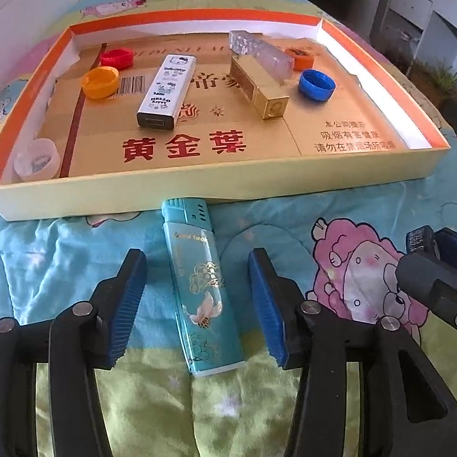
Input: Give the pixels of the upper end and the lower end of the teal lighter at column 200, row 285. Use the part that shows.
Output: column 185, row 196 and column 215, row 373
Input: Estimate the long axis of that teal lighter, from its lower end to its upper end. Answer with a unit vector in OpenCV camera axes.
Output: [-0.21, -0.88, 0.43]
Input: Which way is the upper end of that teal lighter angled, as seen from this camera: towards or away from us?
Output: Away.
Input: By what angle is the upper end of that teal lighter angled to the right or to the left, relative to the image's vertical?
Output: Left by 10°.
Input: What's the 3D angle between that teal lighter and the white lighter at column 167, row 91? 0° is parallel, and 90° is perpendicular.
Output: 20°.
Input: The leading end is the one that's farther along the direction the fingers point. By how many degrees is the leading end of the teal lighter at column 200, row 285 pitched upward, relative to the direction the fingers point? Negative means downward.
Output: 38
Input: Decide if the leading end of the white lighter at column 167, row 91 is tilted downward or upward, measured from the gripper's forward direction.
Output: Up.
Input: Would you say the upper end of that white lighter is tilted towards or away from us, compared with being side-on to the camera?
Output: Away.
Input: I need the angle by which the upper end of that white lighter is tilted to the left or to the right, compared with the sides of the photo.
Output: Right by 22°.
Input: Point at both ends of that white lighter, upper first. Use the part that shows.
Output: column 184, row 51 and column 151, row 131
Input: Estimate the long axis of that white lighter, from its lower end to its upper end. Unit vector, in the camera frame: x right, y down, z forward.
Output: [0.13, -0.91, 0.39]
